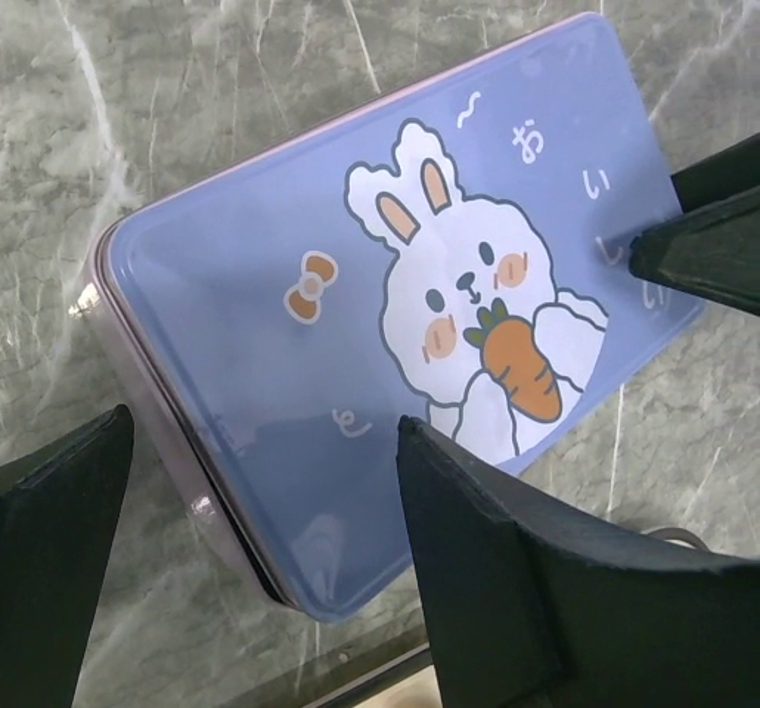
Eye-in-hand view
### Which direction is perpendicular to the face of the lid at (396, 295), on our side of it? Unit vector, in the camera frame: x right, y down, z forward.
x=0.54, y=-0.07, z=-0.84

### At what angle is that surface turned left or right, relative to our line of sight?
Right by 34 degrees.

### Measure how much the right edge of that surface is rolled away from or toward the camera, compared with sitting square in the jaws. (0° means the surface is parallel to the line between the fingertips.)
Away by 24 degrees.

